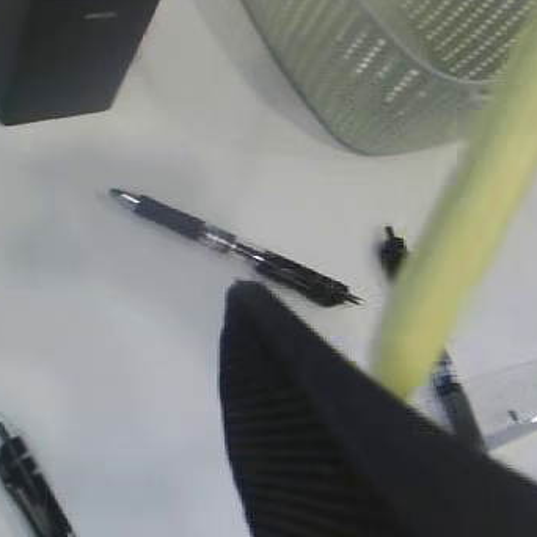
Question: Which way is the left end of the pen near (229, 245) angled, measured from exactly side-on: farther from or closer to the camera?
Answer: closer

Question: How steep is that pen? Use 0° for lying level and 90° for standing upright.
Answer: 0 degrees

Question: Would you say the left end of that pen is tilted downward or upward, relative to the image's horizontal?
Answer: up

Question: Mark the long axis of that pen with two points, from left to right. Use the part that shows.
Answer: (111, 190) and (359, 305)

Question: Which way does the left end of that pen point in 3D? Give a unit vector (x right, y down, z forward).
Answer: x=-0.88, y=-0.40, z=-0.25

